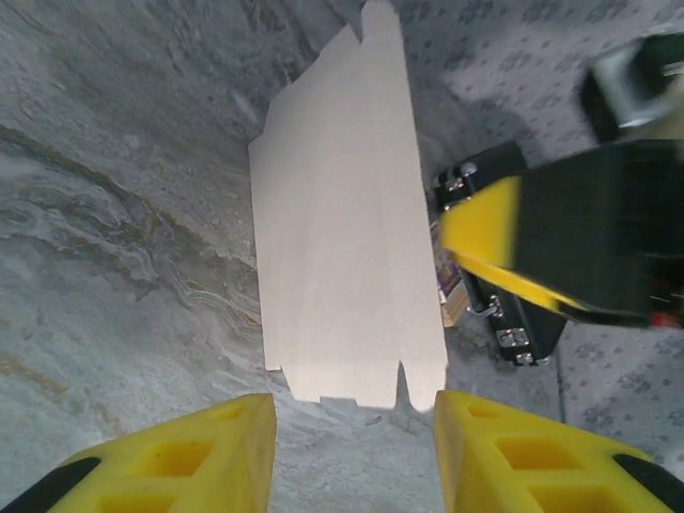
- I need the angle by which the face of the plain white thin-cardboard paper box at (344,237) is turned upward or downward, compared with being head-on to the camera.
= 6 degrees up
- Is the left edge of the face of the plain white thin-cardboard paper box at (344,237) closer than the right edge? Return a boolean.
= false
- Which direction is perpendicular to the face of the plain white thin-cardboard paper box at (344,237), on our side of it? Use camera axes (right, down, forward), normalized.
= x=-0.78, y=-0.03, z=-0.62
